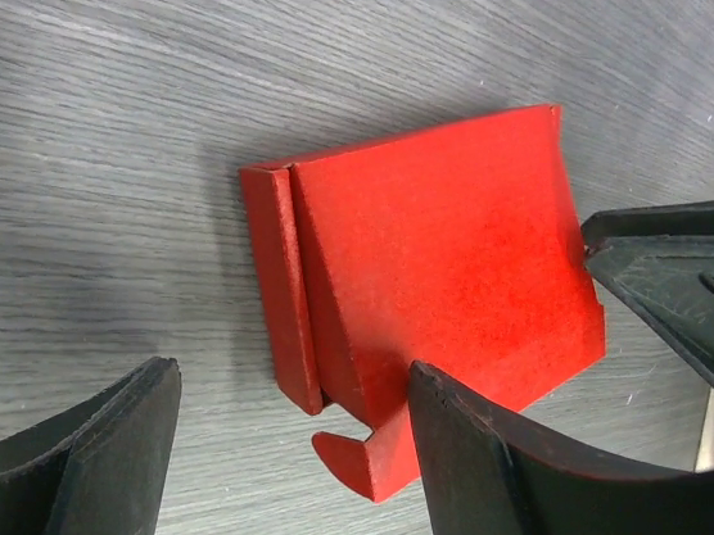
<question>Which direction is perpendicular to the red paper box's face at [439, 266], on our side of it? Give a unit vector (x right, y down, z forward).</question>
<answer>(0.58, -0.07, -0.81)</answer>
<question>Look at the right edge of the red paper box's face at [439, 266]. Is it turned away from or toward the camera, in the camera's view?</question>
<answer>away</answer>
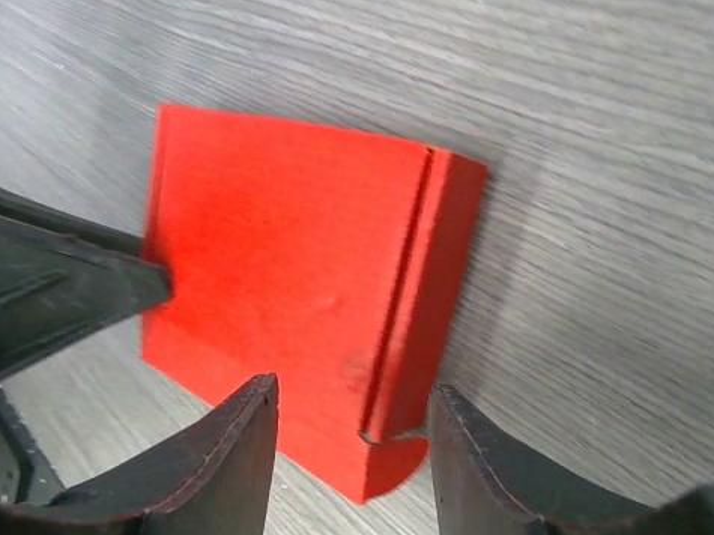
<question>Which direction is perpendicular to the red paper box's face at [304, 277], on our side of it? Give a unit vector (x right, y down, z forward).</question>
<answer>(-0.63, 0.01, -0.78)</answer>
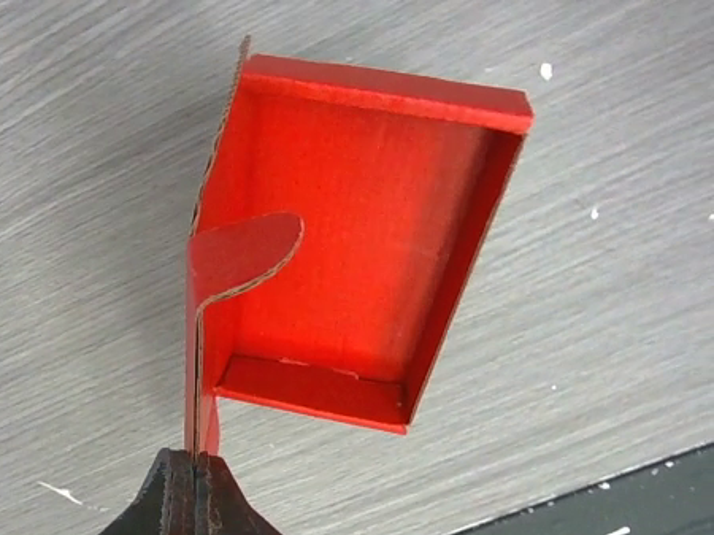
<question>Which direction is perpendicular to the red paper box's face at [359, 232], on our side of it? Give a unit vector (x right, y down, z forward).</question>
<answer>(-0.04, 0.53, -0.85)</answer>
